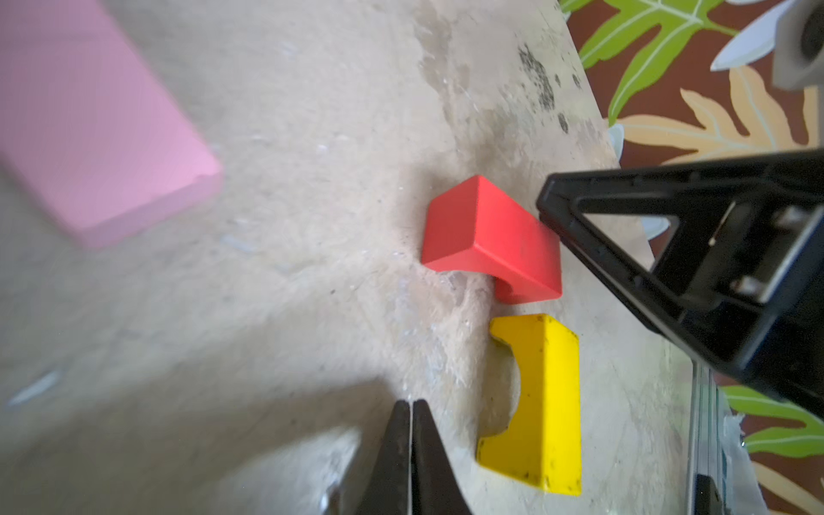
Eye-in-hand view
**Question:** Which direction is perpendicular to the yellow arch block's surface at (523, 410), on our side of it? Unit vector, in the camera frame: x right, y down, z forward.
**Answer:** [-0.73, -0.45, -0.51]

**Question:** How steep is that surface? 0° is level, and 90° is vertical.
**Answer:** 88 deg

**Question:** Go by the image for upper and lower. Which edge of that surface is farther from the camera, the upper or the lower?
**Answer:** the upper edge

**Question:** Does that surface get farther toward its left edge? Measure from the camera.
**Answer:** yes

